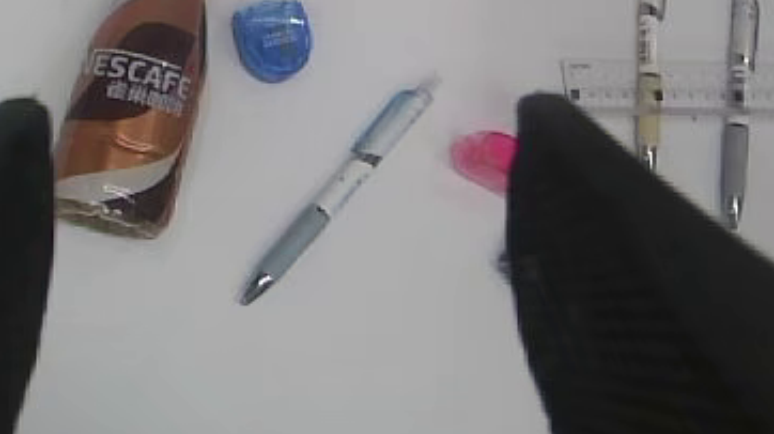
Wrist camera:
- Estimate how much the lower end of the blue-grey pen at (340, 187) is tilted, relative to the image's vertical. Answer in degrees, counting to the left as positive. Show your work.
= Ends: lower (243, 305); upper (432, 76)
Result: 40
